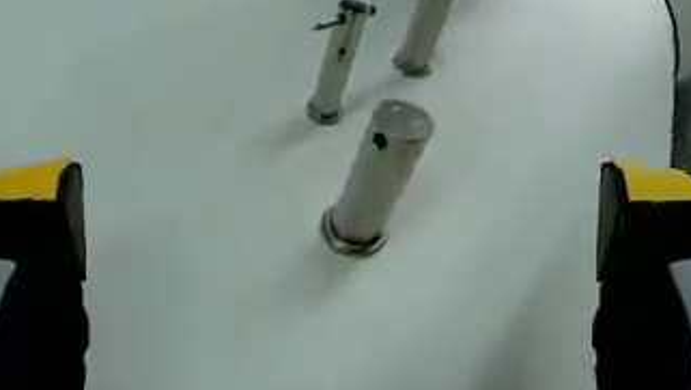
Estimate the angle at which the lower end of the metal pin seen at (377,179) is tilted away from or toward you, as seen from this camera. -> 48° away
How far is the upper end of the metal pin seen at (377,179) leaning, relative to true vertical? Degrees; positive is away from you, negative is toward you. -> 0
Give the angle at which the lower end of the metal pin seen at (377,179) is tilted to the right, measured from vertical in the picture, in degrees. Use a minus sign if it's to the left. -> -24
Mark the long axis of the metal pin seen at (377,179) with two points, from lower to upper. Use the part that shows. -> (343,254) and (409,103)
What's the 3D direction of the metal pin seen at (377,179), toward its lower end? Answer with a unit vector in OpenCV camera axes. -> x=-0.23, y=0.62, z=0.75
